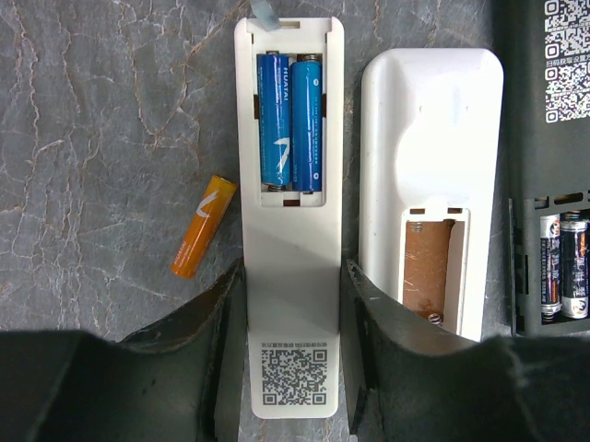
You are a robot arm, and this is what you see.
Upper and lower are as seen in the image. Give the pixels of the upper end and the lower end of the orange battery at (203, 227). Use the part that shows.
(225, 179) and (180, 276)
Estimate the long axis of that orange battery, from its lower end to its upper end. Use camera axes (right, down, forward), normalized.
x=0.45, y=-0.86, z=-0.23
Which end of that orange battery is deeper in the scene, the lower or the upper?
Lower
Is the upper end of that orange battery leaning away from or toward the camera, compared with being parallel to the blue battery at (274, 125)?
Toward
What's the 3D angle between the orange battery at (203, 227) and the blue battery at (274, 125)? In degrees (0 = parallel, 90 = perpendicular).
28°
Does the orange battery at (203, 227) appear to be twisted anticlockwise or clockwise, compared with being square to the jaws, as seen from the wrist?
Clockwise
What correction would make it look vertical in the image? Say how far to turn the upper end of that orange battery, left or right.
Turn it left by 25°
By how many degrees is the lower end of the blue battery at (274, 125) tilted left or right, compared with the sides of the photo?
Right by 1°
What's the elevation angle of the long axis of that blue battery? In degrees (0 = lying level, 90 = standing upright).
1°
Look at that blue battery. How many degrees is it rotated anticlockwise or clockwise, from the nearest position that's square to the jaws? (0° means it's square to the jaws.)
0°
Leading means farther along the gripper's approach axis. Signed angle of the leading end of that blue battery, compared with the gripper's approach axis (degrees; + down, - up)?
-51
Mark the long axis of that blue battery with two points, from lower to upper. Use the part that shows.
(276, 191) and (273, 53)
